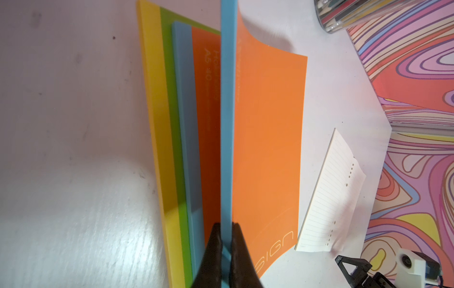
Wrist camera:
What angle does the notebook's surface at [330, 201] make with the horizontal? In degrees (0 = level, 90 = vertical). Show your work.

Normal (right, down, forward): [0.60, 0.17, -0.78]
Up: [0.61, 0.17, -0.78]
Result: 0°.

